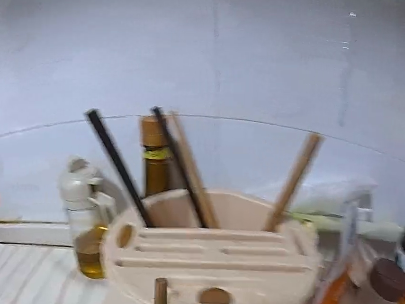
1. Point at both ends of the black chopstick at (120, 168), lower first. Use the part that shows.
(150, 228) and (90, 110)
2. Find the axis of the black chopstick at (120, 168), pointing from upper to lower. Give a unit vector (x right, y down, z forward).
x=0.26, y=0.88, z=0.39
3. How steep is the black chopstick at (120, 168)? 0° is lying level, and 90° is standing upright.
73 deg.
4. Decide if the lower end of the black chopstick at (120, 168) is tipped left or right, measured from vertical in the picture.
Right.
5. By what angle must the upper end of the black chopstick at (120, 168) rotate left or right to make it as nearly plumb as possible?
Turn it 17 deg right.
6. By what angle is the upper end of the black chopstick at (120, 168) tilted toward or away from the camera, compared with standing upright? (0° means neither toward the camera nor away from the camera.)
1 deg away from the camera.
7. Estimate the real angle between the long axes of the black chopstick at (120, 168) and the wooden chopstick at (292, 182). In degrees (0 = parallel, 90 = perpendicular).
30 deg.
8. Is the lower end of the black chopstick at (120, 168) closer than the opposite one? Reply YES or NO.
NO
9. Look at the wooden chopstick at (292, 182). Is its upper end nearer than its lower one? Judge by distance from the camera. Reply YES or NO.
YES
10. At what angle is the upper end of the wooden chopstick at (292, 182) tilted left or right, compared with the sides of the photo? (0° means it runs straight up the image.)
27 deg right.
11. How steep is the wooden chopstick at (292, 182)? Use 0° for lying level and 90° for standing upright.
76 deg.
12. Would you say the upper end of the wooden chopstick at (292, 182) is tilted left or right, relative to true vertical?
Right.
